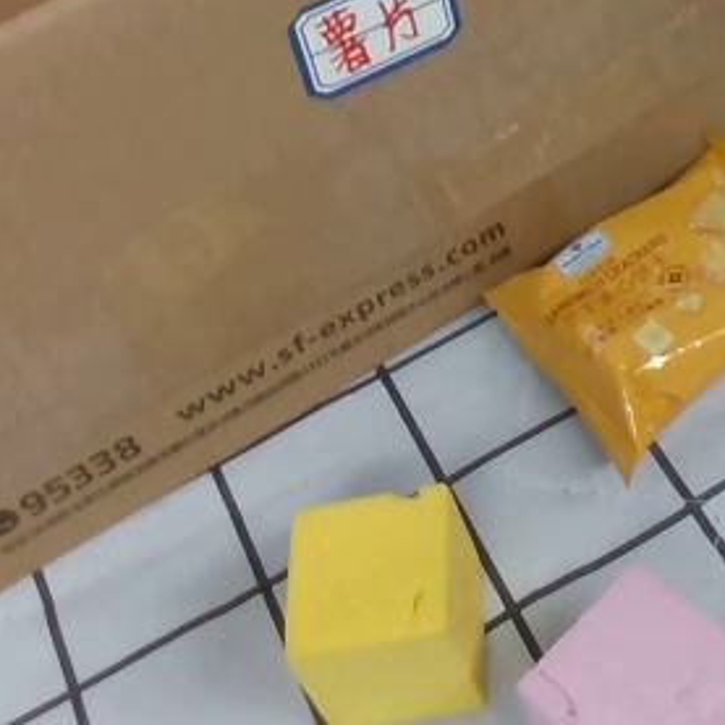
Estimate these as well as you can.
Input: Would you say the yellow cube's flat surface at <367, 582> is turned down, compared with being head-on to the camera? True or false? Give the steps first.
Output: Normal (right, down, forward): x=-0.30, y=-0.58, z=-0.76
Result: False.
